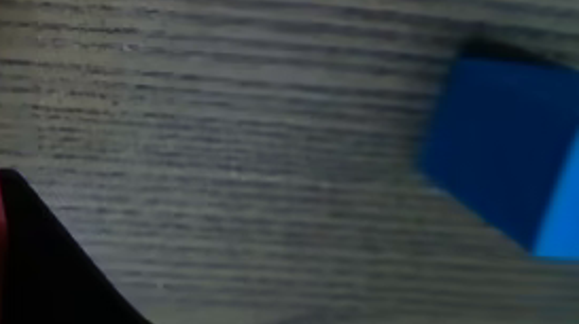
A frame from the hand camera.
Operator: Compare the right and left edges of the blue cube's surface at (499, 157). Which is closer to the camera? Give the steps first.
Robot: Normal (right, down, forward): (-0.83, -0.04, -0.56)
Result: The right edge
